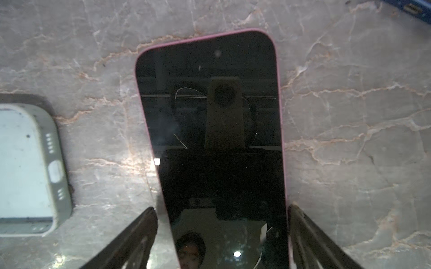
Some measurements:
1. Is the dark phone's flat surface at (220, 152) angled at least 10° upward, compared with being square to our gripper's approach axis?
yep
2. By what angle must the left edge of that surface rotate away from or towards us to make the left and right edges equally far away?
turn it 1° towards us
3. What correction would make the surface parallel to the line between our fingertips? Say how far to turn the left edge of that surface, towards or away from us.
turn it 2° towards us
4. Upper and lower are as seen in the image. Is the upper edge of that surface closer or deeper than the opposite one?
closer
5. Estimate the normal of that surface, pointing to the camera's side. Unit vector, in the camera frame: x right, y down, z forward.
(-0.06, 0.14, -0.99)
